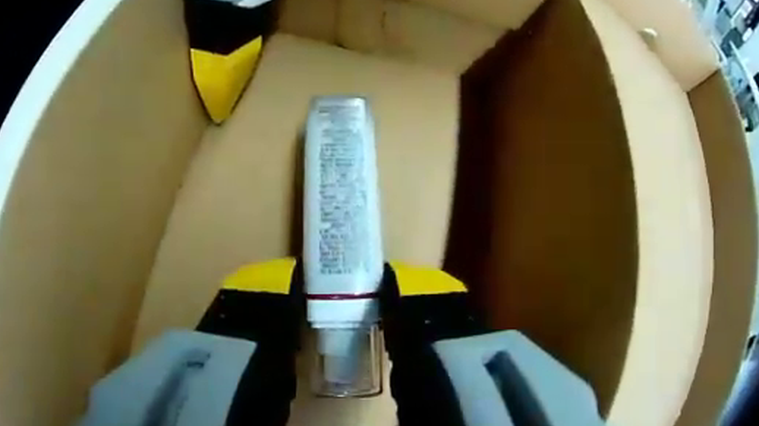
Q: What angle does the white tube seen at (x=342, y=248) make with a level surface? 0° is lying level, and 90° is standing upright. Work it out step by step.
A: Ends: lower (x=348, y=395); upper (x=334, y=96)
Axis, upper to lower (right, down, forward): x=0.09, y=0.99, z=-0.14
Up: x=0.17, y=-0.20, z=-0.96
Result: 3°.
